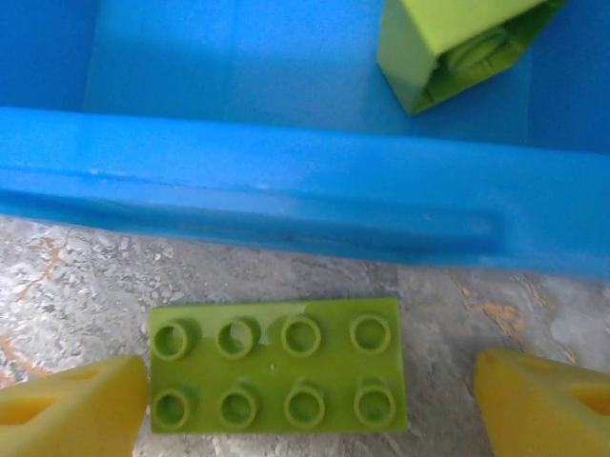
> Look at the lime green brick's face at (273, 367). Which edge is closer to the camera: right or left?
Right
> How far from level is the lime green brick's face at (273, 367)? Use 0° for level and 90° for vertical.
5 degrees
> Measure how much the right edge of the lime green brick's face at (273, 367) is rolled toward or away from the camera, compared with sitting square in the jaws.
Toward by 5 degrees
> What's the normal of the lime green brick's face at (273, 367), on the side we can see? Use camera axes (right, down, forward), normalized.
x=-0.11, y=-0.16, z=-0.98
